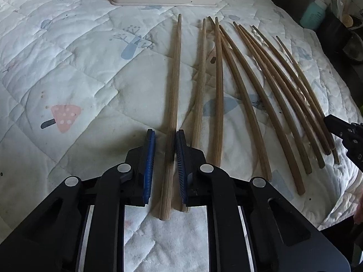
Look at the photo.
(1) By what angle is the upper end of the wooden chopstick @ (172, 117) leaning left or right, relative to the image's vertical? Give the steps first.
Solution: Ends: upper (179, 14); lower (163, 220)
Result: Right by 4 degrees.
